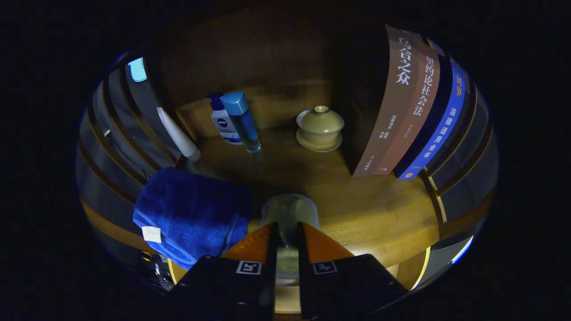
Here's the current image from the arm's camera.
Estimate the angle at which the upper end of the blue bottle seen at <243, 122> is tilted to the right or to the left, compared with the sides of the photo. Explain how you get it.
Ends: upper <231, 92>; lower <256, 152>
Result: left by 23 degrees
